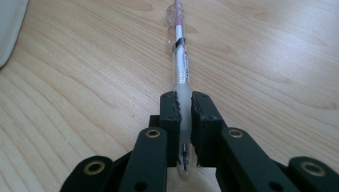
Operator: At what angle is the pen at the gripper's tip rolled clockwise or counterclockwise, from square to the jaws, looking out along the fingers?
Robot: Counterclockwise by 4°
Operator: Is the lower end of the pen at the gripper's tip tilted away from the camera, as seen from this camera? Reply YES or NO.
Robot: NO
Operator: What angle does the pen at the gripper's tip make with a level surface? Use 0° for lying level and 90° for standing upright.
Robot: 3°
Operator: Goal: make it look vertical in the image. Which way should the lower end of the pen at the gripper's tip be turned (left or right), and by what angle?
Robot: Turn it left by 6°
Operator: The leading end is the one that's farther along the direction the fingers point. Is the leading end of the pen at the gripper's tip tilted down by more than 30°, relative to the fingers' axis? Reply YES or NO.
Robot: NO
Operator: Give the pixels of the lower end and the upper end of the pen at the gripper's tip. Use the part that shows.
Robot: <190, 176> and <173, 0>
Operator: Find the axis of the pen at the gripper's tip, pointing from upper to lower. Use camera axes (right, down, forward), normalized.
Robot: (0.05, 0.90, -0.43)
